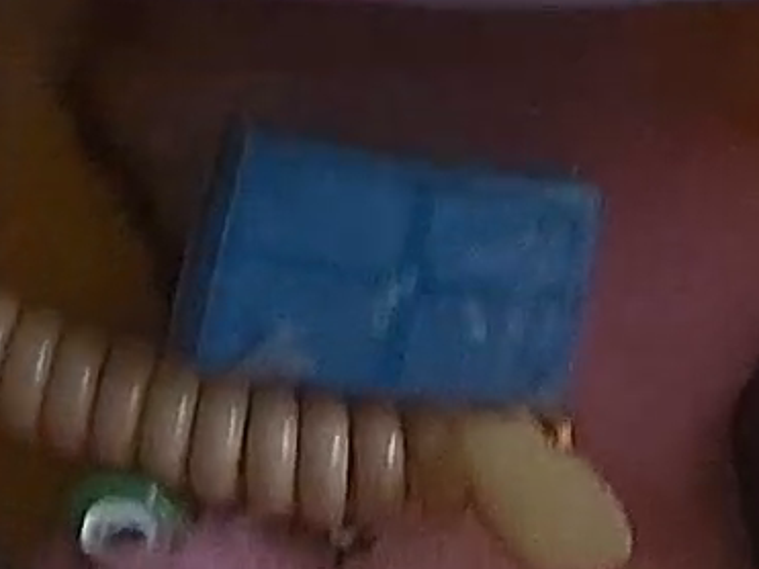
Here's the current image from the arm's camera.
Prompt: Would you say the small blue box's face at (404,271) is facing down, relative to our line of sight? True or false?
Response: true

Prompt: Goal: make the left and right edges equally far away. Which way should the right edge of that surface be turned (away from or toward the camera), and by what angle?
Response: turn it 15° toward the camera

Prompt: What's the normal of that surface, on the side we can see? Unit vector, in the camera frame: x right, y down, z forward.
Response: (0.23, 0.21, -0.95)

